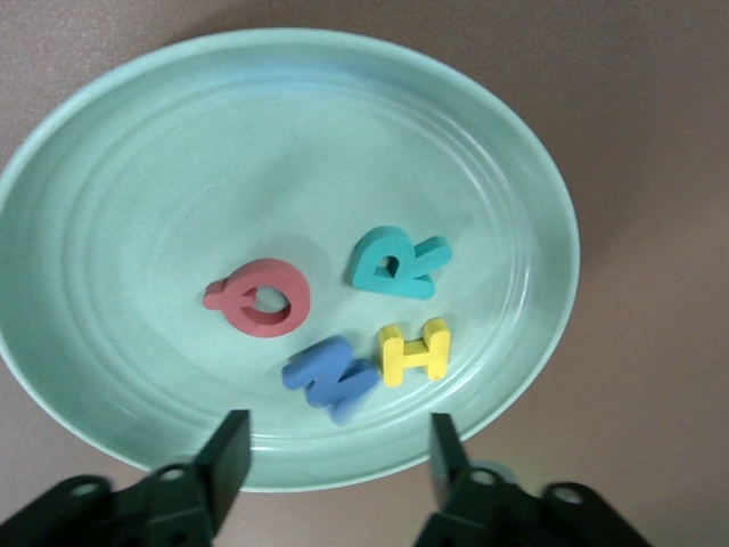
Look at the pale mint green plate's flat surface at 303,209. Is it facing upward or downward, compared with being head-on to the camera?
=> Down
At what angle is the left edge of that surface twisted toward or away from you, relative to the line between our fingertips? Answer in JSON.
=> {"direction": "toward", "degrees": 7}
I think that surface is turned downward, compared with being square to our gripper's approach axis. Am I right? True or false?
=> True
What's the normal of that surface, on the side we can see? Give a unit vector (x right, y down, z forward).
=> x=0.12, y=0.58, z=-0.81
